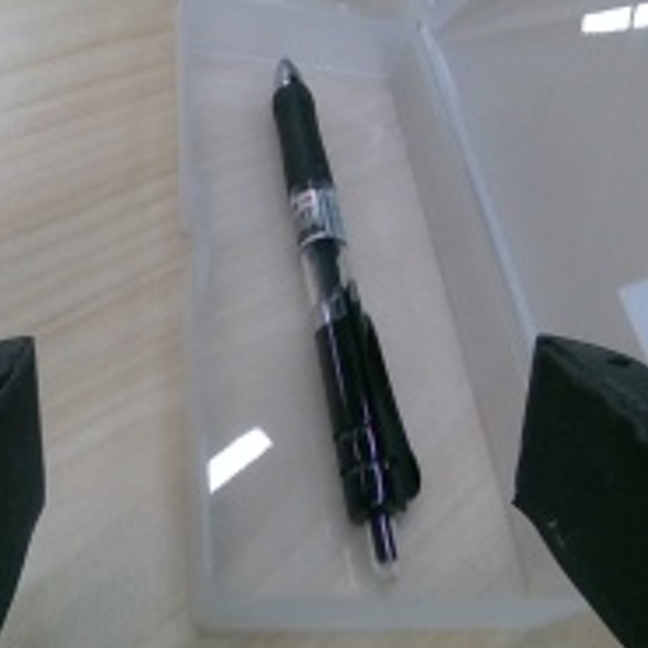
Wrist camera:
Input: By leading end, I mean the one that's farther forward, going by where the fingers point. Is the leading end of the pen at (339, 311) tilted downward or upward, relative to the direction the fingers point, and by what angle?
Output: up by 39°
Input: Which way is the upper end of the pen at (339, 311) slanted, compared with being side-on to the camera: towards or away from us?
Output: away
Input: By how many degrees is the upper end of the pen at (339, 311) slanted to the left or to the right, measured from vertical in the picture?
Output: left by 14°
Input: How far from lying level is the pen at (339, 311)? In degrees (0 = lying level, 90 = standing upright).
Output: 1°
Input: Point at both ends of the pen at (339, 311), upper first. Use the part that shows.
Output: (277, 62) and (401, 561)
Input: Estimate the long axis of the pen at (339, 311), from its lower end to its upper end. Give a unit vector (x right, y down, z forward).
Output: x=-0.19, y=-0.82, z=0.54
